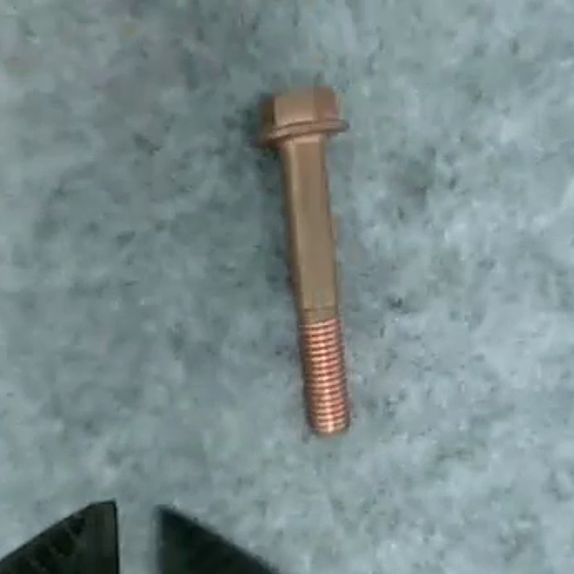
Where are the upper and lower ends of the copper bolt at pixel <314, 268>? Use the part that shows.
<297, 90> and <330, 434>
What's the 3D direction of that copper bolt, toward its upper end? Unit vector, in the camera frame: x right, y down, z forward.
x=-0.12, y=-0.99, z=-0.09
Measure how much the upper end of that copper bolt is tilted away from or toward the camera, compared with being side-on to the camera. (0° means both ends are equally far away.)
4 deg toward.
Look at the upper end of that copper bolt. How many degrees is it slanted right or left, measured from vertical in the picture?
5 deg left.
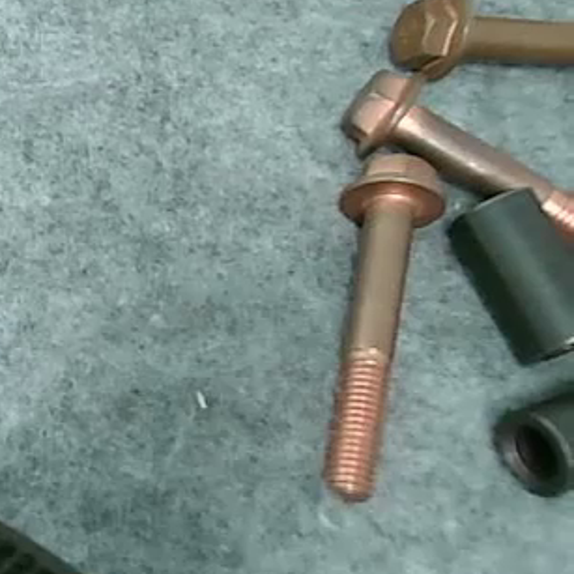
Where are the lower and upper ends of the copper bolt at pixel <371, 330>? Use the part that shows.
<345, 499> and <398, 154>
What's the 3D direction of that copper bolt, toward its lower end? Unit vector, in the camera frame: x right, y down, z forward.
x=-0.14, y=0.89, z=-0.44
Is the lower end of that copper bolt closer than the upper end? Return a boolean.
True
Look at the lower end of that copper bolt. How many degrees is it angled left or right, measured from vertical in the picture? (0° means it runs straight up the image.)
9 deg left.
